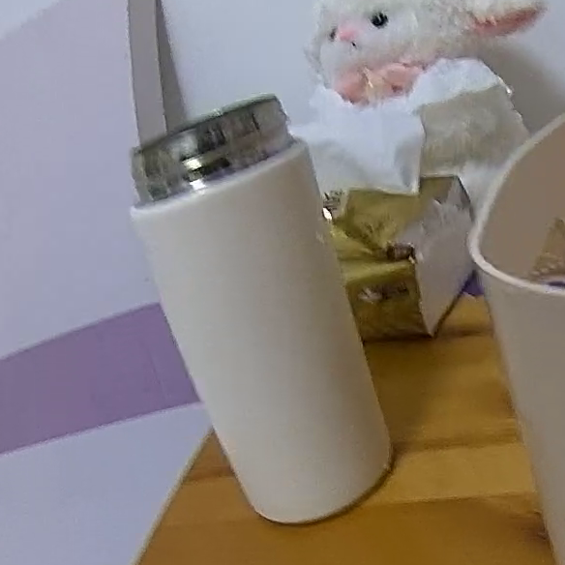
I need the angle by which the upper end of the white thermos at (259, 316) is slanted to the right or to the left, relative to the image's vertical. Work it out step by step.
Ends: upper (207, 115); lower (328, 515)
Result: 17 degrees to the left

